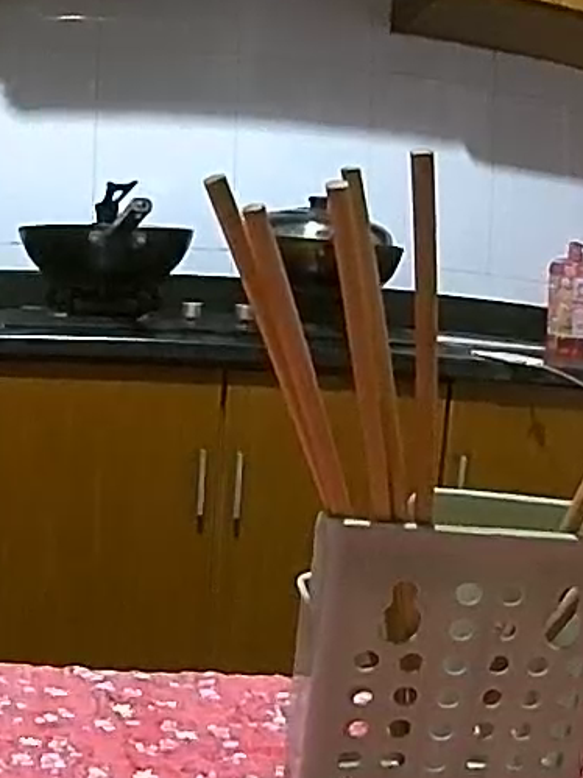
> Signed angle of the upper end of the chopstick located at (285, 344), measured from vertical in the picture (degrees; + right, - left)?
-18
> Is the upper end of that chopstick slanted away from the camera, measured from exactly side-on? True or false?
False
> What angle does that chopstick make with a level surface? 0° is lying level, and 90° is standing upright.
57 degrees
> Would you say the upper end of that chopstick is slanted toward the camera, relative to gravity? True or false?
True
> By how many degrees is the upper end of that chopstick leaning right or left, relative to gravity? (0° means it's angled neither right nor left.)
Left by 21 degrees
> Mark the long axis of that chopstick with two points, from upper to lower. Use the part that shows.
(227, 172) and (338, 518)
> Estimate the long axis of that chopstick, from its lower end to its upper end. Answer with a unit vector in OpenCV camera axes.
(-0.26, -0.82, -0.51)
